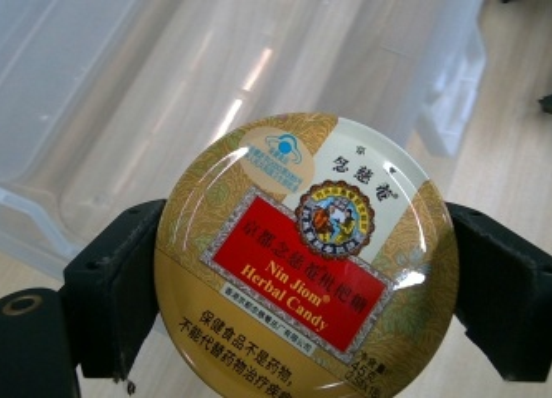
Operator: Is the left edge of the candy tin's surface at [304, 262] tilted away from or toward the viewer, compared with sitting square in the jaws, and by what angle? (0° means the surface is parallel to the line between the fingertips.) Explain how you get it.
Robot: Normal (right, down, forward): x=0.02, y=-0.08, z=-1.00
Line between the fingertips: x=1.00, y=0.00, z=0.02
Result: 0 deg
